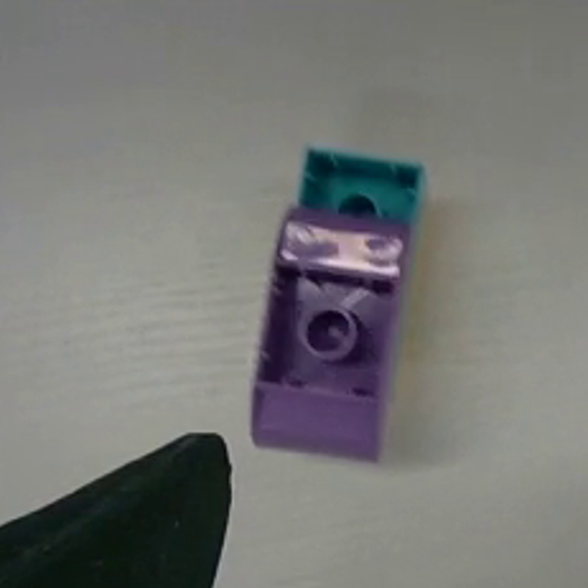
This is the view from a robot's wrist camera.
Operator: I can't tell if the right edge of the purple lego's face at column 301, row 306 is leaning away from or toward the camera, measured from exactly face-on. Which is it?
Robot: toward
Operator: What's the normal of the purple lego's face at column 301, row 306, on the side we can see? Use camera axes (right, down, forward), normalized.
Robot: [-0.25, -0.03, -0.97]
